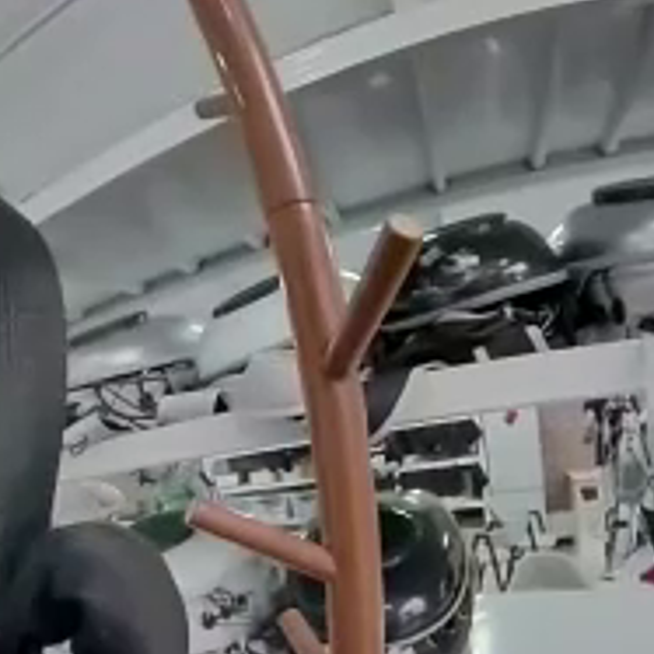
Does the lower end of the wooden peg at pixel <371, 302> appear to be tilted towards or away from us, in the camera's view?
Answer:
Away.
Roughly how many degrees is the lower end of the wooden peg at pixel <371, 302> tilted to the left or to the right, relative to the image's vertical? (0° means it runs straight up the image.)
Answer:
Left by 26 degrees.
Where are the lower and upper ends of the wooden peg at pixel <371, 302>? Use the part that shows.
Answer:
<332, 378> and <409, 221>
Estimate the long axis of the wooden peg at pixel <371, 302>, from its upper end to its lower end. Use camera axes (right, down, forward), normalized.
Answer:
[-0.29, 0.67, 0.68]
